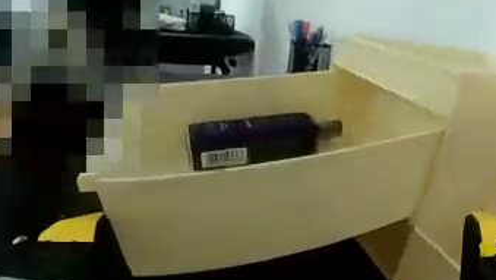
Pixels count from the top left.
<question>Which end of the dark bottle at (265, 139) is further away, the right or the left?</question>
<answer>The right end</answer>
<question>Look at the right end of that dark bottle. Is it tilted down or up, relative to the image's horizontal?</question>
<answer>Up</answer>
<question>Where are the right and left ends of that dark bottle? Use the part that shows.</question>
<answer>(342, 126) and (189, 150)</answer>
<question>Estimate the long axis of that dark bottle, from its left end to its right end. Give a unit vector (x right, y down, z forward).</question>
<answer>x=0.96, y=-0.15, z=0.23</answer>
